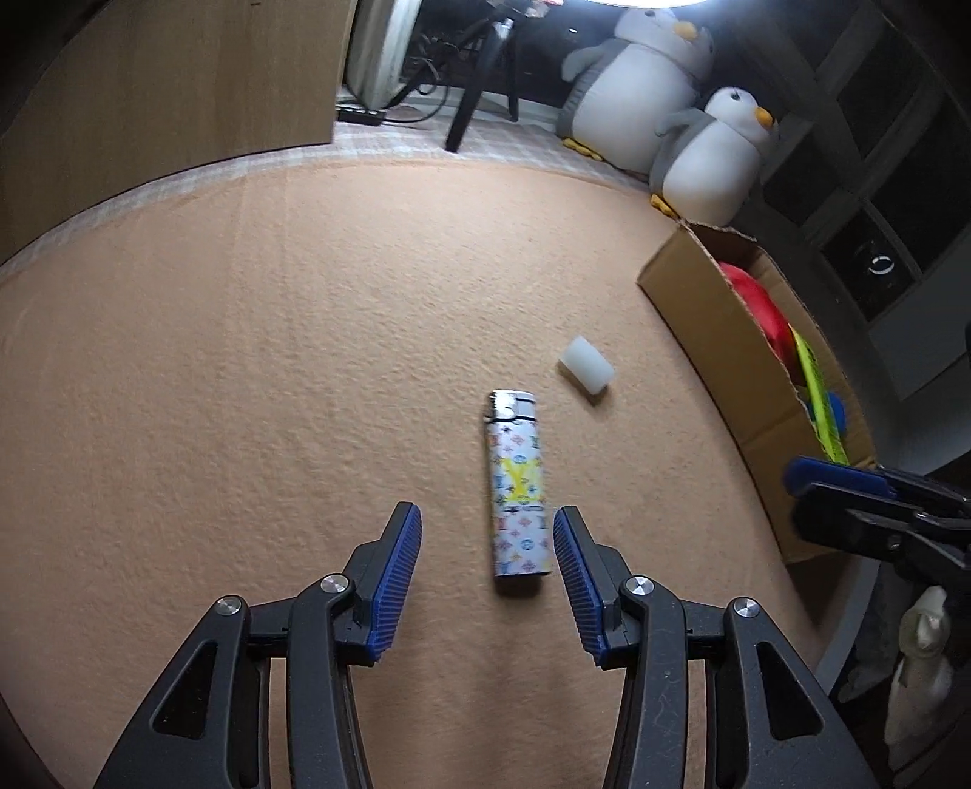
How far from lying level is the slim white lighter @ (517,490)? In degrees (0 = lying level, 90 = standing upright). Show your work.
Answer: Ends: upper (508,388); lower (525,591)
Axis, lower to upper (right, down, forward): (-0.05, -0.87, 0.48)
Up: (0.29, -0.48, -0.83)
Result: 0 deg.
